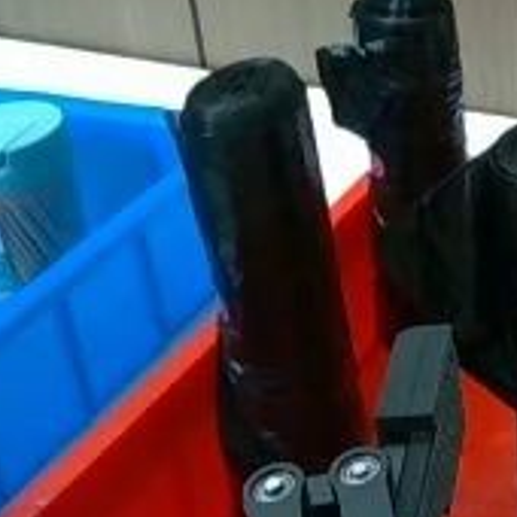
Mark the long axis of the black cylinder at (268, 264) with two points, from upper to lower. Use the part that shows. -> (233, 63) and (306, 474)
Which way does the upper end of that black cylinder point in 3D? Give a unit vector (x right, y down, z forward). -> x=-0.18, y=-0.85, z=-0.49
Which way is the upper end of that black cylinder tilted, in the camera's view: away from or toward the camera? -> Toward
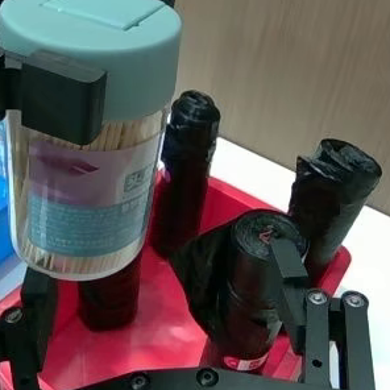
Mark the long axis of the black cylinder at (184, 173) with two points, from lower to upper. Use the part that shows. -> (168, 258) and (199, 91)
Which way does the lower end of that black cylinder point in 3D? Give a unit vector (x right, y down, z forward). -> x=-0.17, y=0.76, z=0.63
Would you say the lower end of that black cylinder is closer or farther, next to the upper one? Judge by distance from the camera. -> Farther
